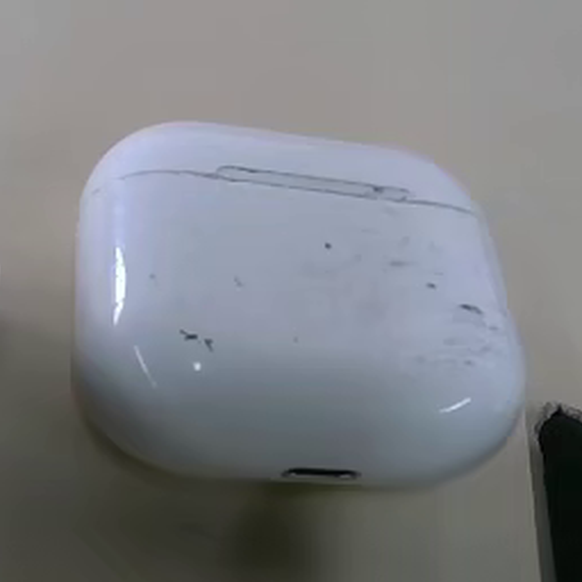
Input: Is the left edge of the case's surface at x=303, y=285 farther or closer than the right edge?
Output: closer
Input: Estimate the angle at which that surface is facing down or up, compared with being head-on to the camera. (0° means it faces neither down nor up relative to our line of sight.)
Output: up by 37 deg
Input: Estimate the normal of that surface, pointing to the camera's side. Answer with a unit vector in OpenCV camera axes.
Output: x=0.19, y=-0.59, z=-0.79
